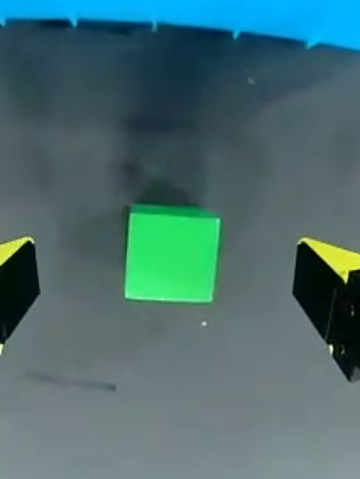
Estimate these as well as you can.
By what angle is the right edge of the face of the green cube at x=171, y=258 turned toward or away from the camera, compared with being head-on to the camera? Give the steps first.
Normal (right, down, forward): [0.11, 0.20, -0.97]
Result: away by 5°

